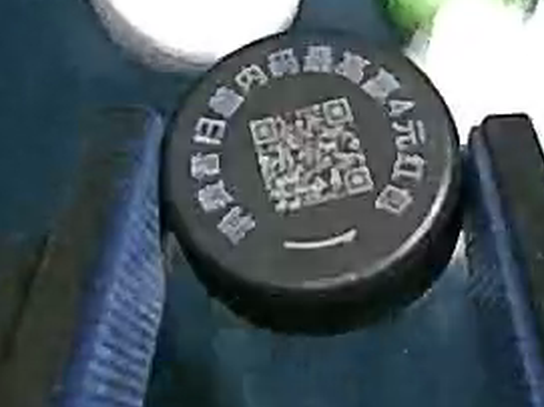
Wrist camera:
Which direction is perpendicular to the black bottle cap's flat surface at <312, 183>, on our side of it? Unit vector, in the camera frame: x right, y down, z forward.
x=-0.06, y=-0.45, z=-0.89
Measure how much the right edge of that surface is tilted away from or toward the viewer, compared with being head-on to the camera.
Toward by 2 deg
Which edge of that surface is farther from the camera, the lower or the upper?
Upper
